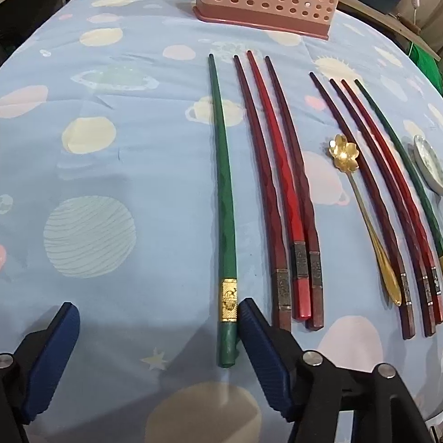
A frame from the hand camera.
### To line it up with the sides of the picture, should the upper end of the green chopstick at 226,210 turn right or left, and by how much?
Turn it 3° right.

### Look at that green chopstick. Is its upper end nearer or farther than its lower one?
Farther.

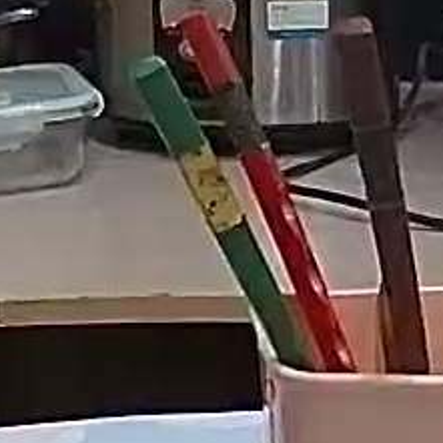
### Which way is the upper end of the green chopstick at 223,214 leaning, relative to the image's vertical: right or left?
Left.

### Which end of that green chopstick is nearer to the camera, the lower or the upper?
Upper.

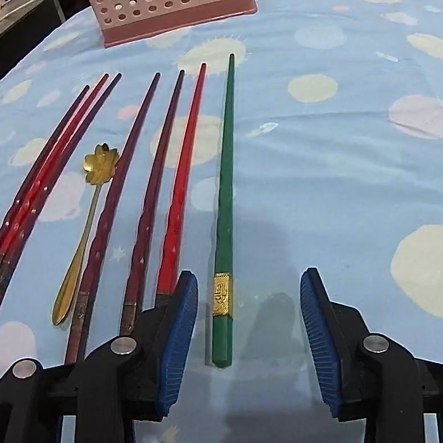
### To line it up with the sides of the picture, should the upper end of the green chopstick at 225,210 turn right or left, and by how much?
Turn it 2° left.

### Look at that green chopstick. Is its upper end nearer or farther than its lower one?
Farther.

